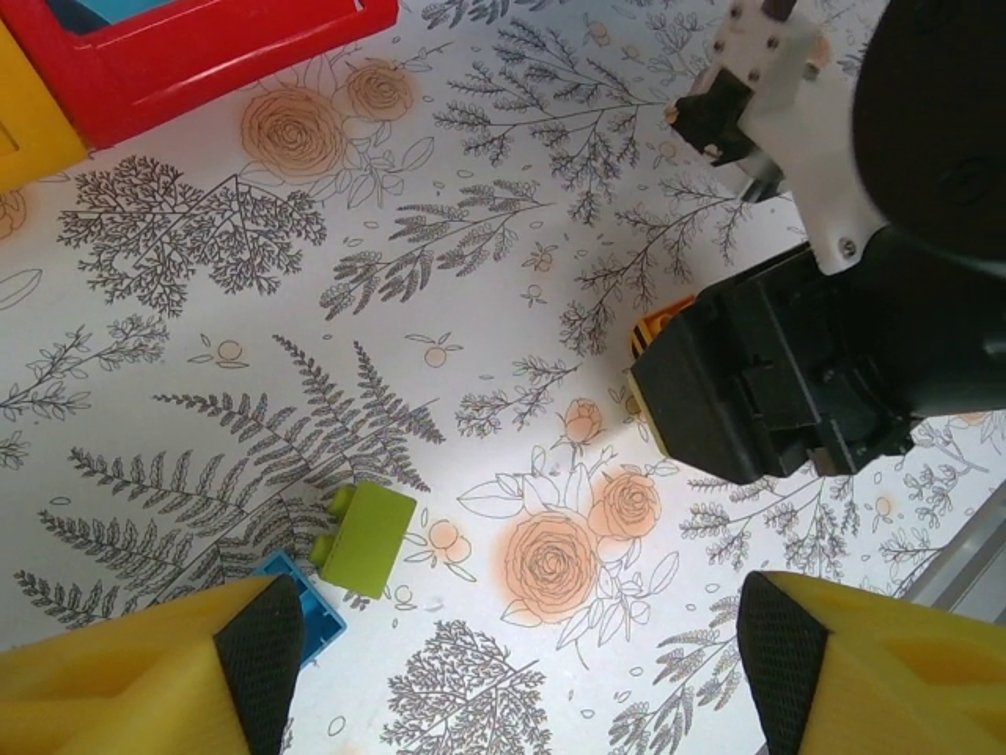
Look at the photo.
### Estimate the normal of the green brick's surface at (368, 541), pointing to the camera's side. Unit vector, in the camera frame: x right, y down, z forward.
x=0.31, y=-0.22, z=-0.92

